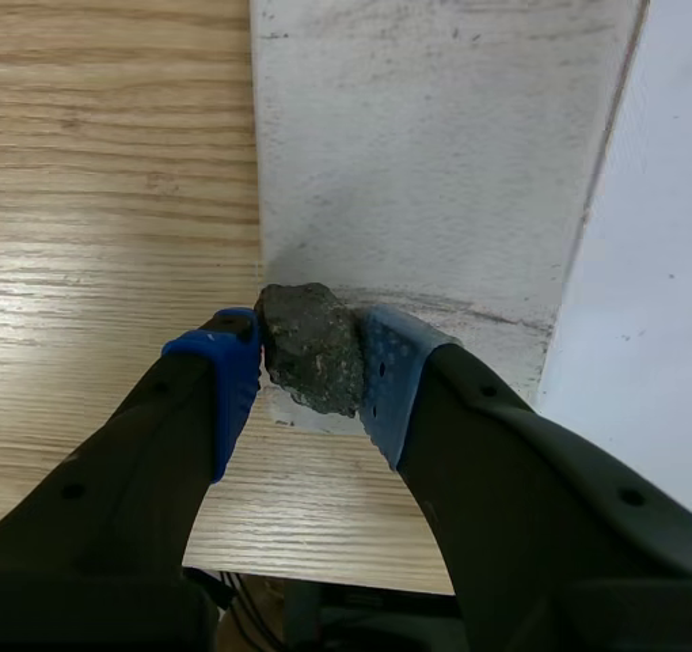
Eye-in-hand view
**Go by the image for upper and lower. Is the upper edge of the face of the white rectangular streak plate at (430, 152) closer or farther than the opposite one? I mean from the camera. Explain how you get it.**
Normal (right, down, forward): [0.01, 0.51, -0.86]
Result: Closer.

